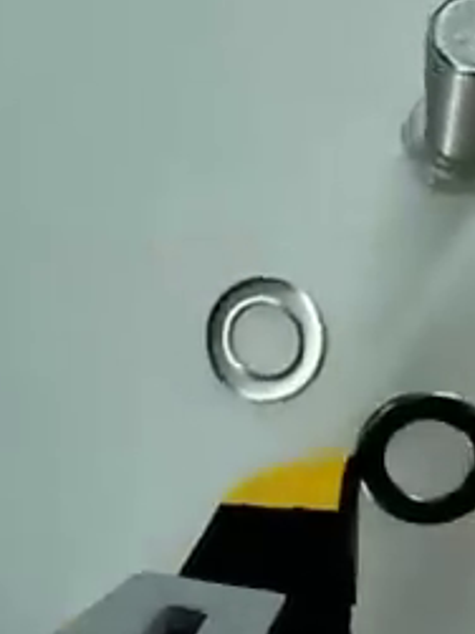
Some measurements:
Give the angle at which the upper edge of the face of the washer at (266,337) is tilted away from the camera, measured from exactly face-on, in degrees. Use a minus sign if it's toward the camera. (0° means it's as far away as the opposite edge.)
-3
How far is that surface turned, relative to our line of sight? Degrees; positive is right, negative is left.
-17
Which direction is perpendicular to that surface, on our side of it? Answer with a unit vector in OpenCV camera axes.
x=-0.35, y=0.01, z=-0.94
